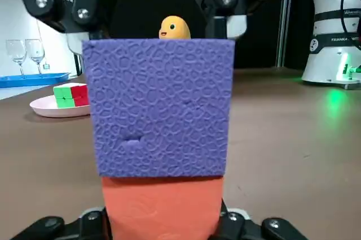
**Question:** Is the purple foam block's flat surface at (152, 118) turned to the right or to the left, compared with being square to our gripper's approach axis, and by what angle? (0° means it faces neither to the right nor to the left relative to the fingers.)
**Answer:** 2 degrees right

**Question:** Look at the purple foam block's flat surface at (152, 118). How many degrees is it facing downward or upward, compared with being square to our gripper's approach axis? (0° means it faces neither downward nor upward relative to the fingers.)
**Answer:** 9 degrees down

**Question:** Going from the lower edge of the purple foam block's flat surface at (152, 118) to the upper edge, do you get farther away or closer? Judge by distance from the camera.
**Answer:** closer

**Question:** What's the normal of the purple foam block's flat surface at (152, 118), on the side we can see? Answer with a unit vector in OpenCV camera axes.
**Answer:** x=0.02, y=0.27, z=-0.96

